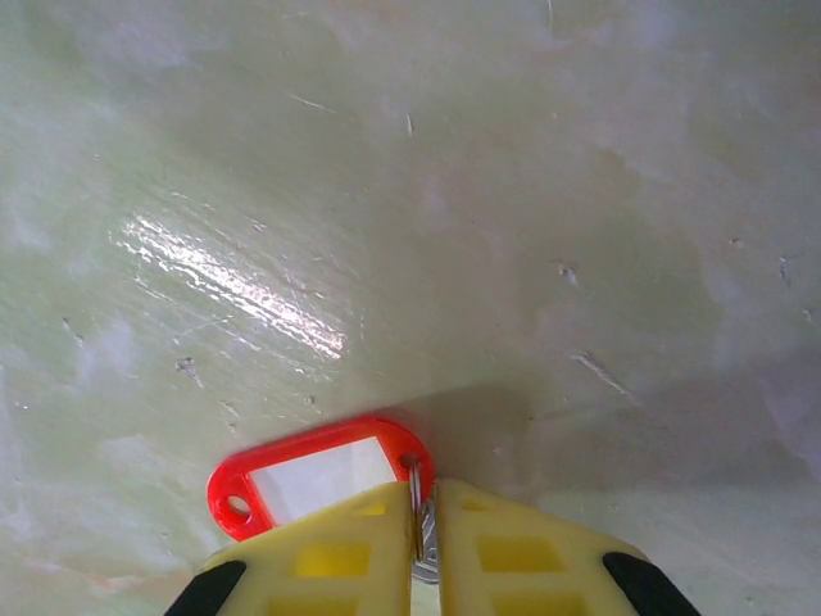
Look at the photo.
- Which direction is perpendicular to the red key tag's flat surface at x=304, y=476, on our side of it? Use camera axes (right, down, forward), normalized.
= x=-0.10, y=0.30, z=-0.95
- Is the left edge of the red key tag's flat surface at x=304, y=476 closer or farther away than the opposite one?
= farther away
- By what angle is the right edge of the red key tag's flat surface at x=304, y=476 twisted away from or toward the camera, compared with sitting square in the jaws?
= toward the camera by 5°
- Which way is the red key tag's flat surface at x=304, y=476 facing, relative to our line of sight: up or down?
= down
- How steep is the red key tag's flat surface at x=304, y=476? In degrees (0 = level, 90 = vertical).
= 2°
